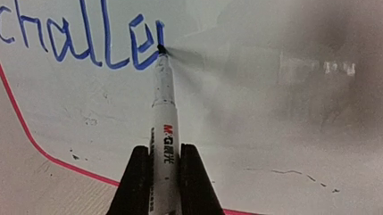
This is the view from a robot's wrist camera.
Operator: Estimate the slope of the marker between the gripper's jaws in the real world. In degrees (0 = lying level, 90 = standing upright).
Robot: 28°
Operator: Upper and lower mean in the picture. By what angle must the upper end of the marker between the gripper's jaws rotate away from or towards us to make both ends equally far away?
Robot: turn it 45° towards us
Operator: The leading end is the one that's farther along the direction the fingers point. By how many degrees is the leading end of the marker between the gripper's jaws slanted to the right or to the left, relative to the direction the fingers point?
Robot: 1° to the left
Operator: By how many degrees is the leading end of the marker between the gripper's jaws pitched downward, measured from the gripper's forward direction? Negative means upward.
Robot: 1
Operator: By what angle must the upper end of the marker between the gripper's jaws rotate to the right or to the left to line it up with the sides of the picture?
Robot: turn it 1° to the right
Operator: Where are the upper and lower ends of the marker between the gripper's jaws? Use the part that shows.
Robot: (162,45) and (165,214)
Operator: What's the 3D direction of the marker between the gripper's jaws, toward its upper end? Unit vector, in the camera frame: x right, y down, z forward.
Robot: [-0.08, -0.71, 0.70]
